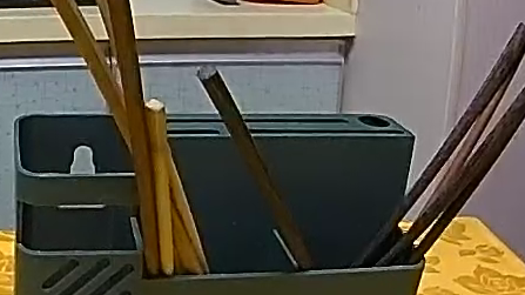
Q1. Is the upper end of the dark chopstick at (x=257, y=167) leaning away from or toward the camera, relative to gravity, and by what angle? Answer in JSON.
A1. {"direction": "toward", "degrees": 31}

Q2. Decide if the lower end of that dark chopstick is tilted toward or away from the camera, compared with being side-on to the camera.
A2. Away

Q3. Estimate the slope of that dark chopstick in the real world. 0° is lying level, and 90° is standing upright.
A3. 52°

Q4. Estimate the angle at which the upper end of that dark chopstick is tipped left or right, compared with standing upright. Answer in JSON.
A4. {"direction": "left", "degrees": 27}

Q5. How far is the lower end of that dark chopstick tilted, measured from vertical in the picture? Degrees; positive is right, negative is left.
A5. 26

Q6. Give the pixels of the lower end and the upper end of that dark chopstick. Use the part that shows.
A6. (x=305, y=271) and (x=204, y=66)

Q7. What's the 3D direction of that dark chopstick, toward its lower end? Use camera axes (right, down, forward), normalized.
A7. [0.33, 0.64, 0.69]

